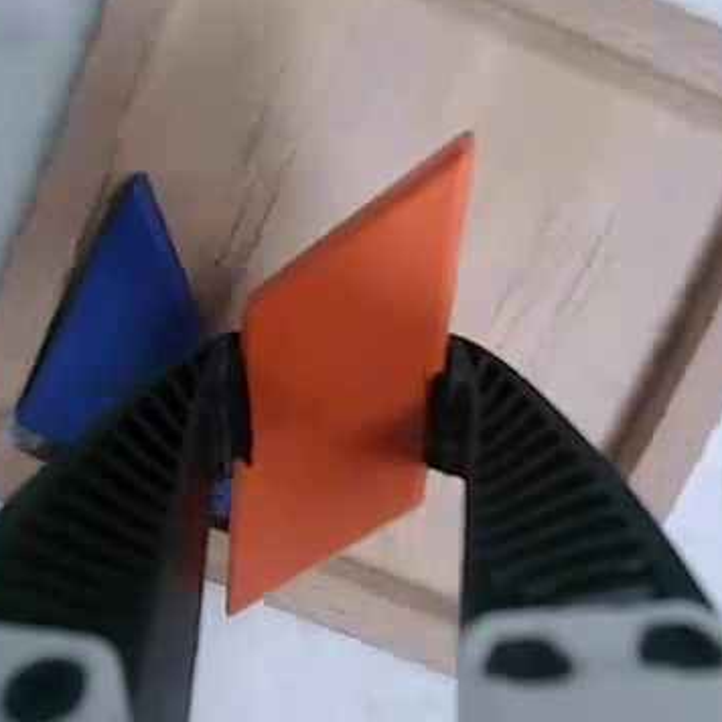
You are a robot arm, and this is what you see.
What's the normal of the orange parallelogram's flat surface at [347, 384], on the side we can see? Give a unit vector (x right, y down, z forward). x=0.01, y=0.55, z=-0.84
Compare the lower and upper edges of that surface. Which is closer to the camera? the upper edge
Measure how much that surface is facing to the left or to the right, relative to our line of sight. 0°
